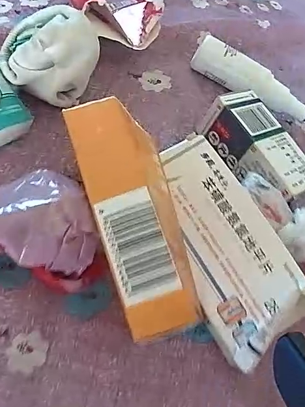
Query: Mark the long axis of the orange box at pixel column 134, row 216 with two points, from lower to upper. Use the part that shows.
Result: column 170, row 334 and column 98, row 98
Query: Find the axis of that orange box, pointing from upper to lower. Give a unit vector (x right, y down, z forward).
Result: (0.29, 0.89, -0.35)
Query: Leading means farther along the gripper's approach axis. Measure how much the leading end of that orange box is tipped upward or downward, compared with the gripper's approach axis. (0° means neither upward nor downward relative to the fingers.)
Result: 55° up
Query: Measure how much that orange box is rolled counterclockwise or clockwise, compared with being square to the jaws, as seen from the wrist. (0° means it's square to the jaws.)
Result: 19° CCW
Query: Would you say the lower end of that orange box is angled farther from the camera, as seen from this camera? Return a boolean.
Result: false
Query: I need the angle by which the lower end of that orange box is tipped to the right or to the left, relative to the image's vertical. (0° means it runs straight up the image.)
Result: 17° right
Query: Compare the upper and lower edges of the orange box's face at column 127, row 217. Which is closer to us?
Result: lower
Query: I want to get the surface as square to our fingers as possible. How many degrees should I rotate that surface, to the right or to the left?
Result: turn it 12° right
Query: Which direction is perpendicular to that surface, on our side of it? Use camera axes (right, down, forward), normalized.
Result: (-0.09, -0.32, -0.94)
